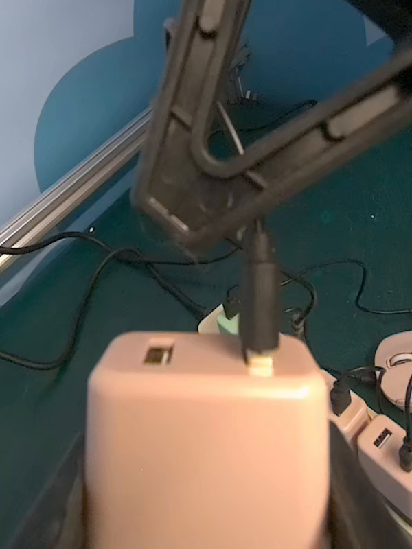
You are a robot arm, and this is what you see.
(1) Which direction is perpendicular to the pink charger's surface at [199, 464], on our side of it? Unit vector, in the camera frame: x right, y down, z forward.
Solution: x=-0.01, y=0.17, z=-0.99
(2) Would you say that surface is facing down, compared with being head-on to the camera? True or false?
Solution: true
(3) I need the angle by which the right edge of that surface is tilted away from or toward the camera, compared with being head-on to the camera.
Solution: 2° toward
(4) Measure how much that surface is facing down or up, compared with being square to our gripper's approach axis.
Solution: 29° up
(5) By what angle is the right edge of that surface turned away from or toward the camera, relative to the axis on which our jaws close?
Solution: 1° toward
